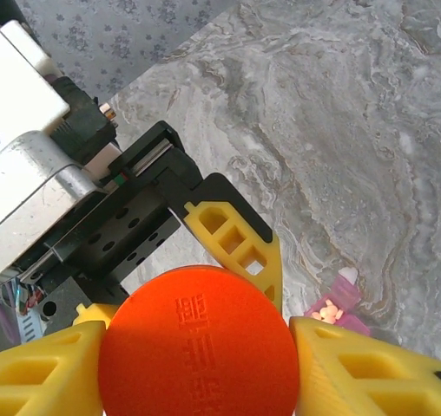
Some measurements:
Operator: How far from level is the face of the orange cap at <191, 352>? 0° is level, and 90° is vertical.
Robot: 24 degrees
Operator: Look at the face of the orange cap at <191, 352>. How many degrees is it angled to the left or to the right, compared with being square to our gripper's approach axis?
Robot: Left by 2 degrees
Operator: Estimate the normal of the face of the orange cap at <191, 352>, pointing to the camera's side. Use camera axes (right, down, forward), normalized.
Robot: x=0.04, y=-0.21, z=-0.98
